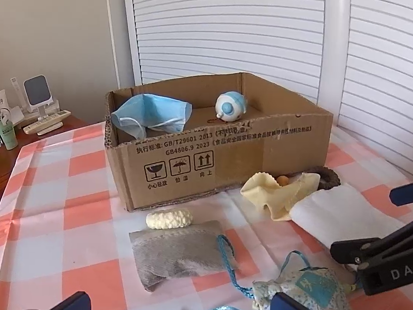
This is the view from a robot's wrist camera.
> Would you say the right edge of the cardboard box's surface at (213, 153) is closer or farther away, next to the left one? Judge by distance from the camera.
Farther away.
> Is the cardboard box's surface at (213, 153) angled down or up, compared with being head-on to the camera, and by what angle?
Down by 28 deg.
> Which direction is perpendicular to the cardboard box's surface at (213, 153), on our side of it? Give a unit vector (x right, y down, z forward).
[0.33, 0.45, -0.83]
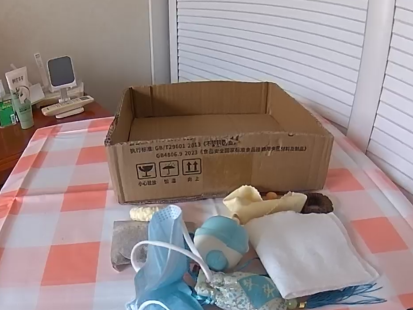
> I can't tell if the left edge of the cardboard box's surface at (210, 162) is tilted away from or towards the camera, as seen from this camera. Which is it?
Towards the camera.
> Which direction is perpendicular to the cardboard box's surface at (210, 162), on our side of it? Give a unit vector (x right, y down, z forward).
[0.14, 0.47, -0.87]
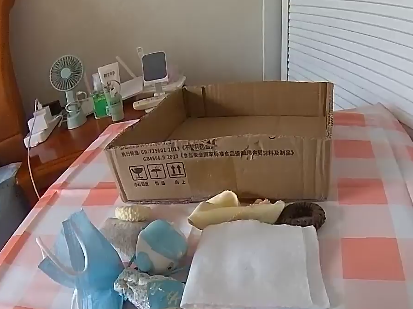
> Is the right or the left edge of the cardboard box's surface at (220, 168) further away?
The left edge.
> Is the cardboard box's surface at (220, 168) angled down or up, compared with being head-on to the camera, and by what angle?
Down by 30 deg.
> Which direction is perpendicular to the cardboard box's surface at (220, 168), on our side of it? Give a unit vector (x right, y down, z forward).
[-0.27, 0.46, -0.85]
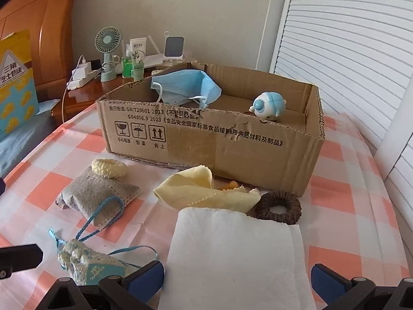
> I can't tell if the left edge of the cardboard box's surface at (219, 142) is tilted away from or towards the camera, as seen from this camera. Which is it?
Away from the camera.
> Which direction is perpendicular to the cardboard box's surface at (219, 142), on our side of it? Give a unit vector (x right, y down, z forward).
[-0.34, 0.52, -0.78]
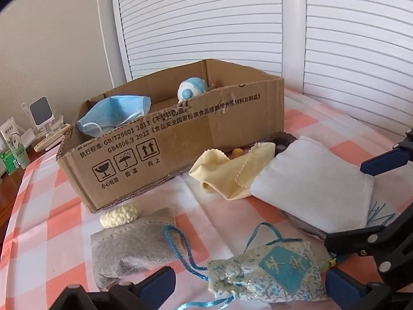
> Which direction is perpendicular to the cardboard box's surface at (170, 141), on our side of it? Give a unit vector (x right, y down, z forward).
[0.38, 0.45, -0.81]
